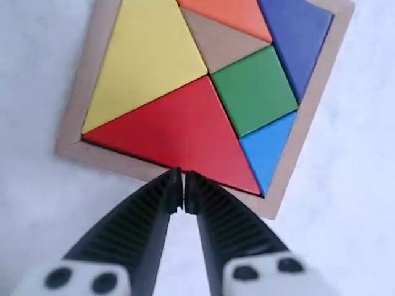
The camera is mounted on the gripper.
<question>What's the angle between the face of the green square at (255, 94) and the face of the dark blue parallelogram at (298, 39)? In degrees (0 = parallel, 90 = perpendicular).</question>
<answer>1 degree</answer>
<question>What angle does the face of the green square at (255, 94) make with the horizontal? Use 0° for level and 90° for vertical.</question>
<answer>1 degree</answer>
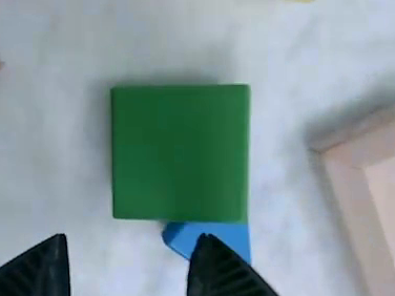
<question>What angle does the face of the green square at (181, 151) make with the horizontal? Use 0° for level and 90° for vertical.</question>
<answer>14 degrees</answer>
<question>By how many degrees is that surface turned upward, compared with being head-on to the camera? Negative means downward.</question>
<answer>-3</answer>
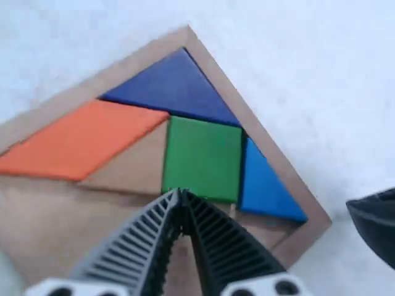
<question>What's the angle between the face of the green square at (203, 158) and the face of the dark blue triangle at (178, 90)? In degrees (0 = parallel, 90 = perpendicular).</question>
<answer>2 degrees</answer>
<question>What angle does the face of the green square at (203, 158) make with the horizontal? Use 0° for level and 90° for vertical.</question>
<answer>2 degrees</answer>
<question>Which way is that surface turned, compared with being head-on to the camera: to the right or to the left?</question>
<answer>right</answer>
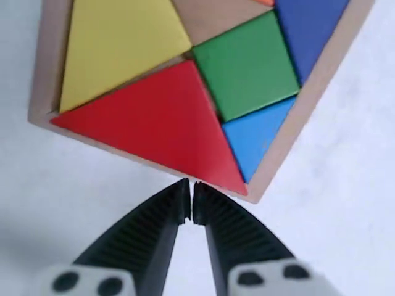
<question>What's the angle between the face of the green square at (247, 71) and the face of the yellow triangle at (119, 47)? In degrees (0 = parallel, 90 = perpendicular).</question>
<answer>3 degrees</answer>
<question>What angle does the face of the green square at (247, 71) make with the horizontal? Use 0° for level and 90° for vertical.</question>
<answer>1 degree</answer>
